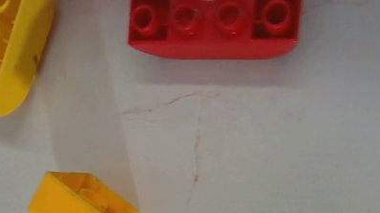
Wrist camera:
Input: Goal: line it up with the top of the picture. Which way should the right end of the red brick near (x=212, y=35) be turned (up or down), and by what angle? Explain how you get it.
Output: Ends: right (x=299, y=33); left (x=127, y=37)
Result: turn it down by 1 degree
